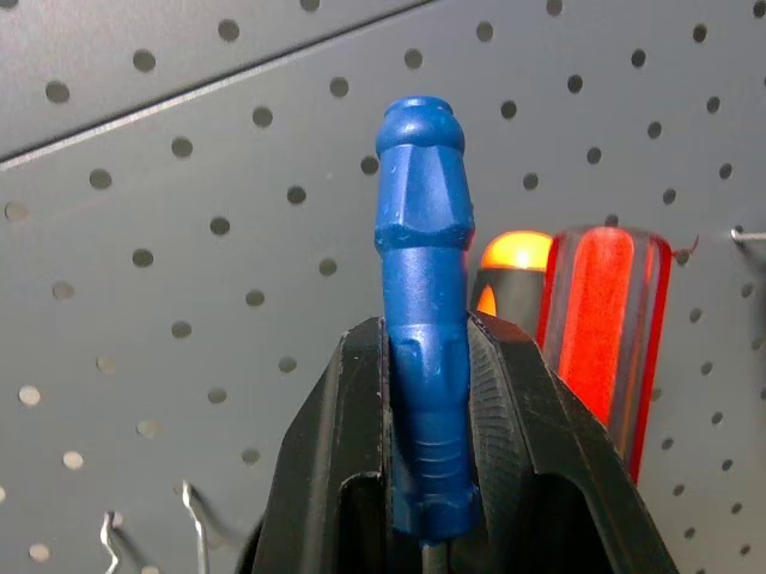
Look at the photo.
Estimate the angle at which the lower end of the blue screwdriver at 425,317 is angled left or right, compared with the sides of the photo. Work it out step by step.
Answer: Ends: lower 438,549; upper 413,96
Result: 3° right
